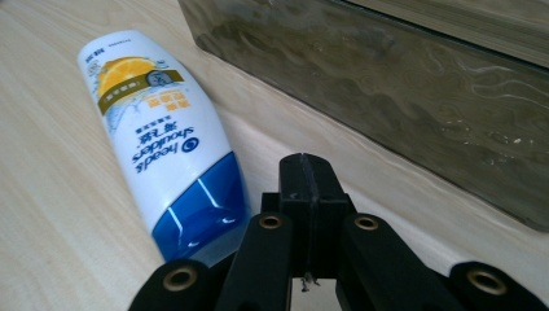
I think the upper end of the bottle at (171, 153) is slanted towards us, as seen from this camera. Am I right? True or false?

false

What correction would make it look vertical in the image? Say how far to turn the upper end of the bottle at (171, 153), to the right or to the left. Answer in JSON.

{"turn": "right", "degrees": 25}

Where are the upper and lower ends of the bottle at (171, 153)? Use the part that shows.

(115, 33) and (221, 259)

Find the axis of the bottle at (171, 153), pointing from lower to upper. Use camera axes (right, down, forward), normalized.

[-0.51, -0.74, 0.43]

